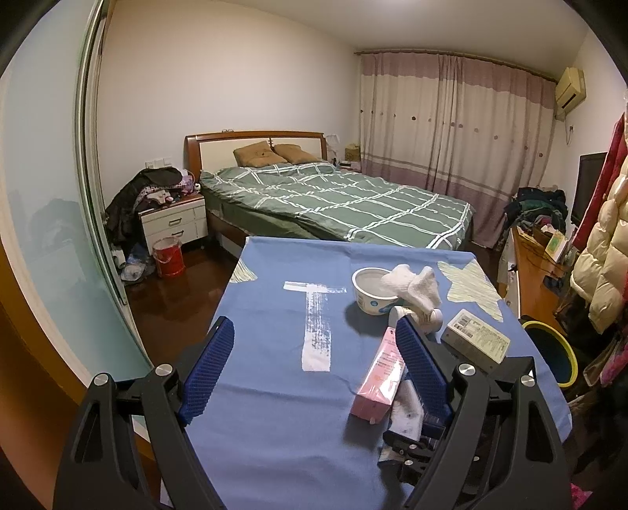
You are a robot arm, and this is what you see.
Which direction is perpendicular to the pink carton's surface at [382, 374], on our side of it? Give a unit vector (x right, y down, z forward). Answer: [0.07, -0.88, -0.47]
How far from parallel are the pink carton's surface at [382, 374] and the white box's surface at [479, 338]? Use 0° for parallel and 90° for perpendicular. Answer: 1°
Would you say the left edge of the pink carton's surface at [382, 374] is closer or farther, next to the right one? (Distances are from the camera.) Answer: Closer
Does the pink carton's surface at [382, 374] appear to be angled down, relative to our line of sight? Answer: No
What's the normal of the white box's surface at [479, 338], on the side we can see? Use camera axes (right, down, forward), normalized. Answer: [0.05, -0.88, -0.48]
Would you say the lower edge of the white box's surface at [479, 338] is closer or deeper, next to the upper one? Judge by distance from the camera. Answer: Closer
